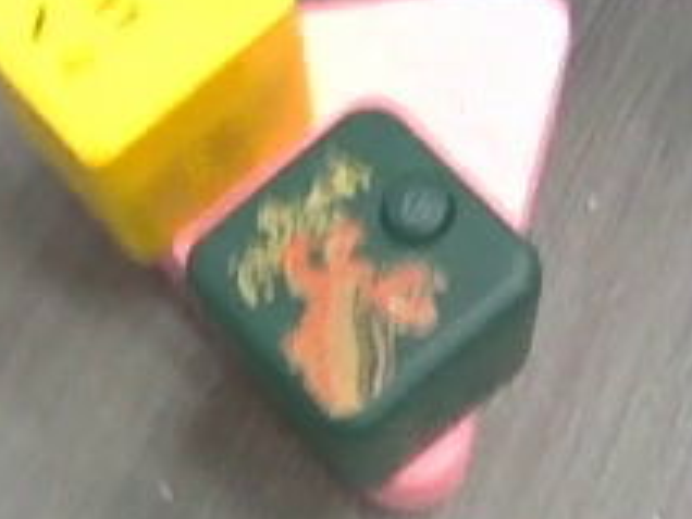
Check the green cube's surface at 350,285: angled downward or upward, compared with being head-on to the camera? Up.
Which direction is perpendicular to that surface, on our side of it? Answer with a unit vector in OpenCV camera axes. x=-0.05, y=-0.37, z=-0.93
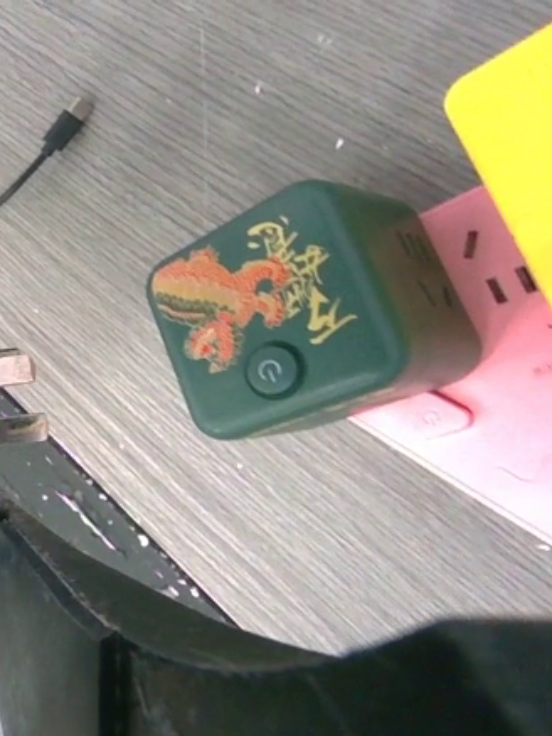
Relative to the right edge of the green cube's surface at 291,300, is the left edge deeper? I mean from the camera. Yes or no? Yes.
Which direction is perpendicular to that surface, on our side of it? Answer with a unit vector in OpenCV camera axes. x=-0.42, y=0.02, z=-0.91
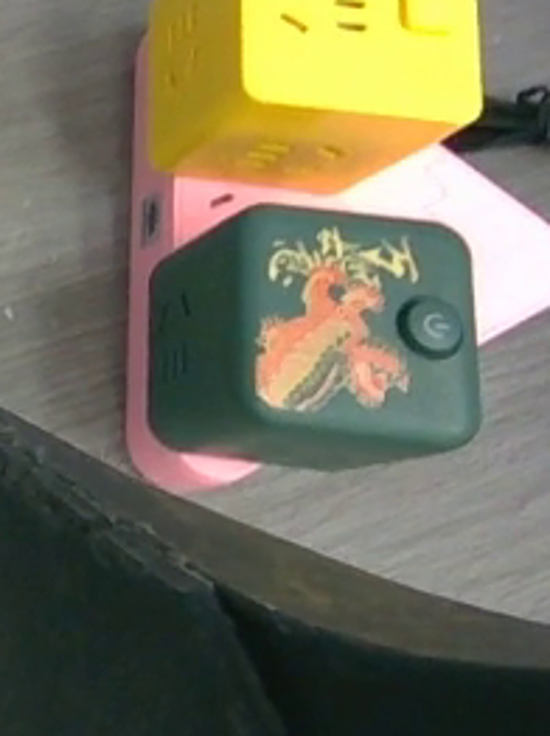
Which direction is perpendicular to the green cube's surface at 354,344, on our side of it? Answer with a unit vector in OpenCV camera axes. x=0.47, y=-0.18, z=-0.87
